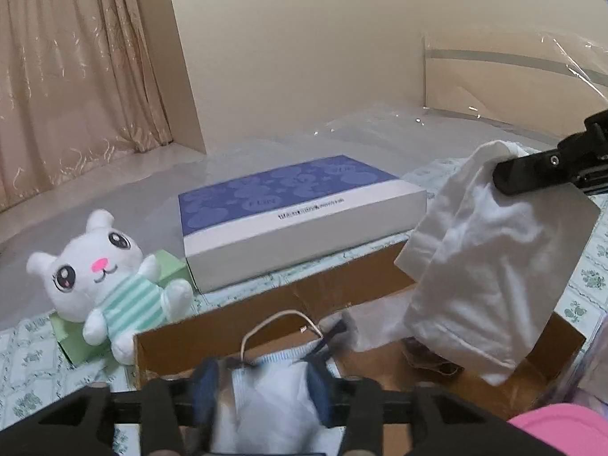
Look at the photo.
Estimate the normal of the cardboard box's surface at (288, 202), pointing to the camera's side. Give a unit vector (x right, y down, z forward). x=-0.11, y=-0.89, z=-0.45
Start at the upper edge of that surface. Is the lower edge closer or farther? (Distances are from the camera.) Closer
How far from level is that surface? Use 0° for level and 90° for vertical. 0 deg
